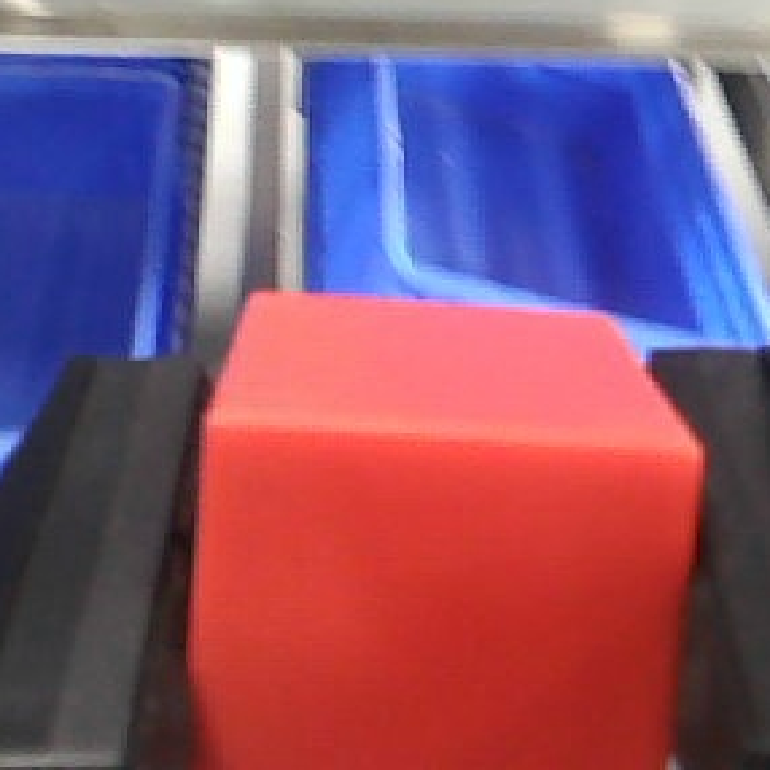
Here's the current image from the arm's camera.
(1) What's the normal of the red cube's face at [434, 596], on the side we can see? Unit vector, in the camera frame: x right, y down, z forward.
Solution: (0.03, 0.48, -0.87)
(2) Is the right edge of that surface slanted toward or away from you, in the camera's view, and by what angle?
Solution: Away from me by 5°.
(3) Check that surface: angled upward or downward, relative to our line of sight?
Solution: Downward.
